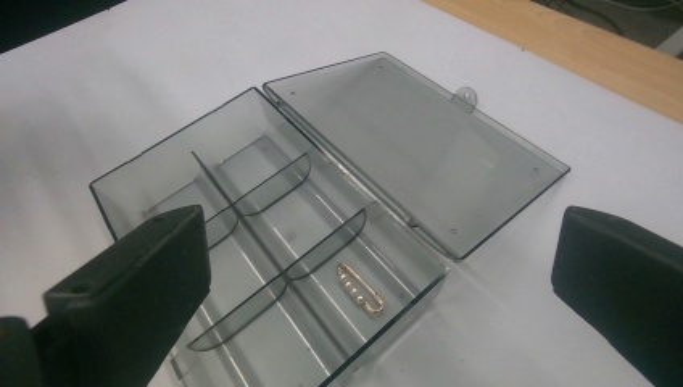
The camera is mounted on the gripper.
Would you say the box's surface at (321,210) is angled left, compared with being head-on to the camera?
Yes

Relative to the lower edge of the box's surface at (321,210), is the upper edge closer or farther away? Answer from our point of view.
Farther away

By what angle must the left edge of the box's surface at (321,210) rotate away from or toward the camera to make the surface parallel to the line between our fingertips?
Turn it 6° toward the camera

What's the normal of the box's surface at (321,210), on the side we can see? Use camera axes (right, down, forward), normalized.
[-0.09, -0.53, -0.84]

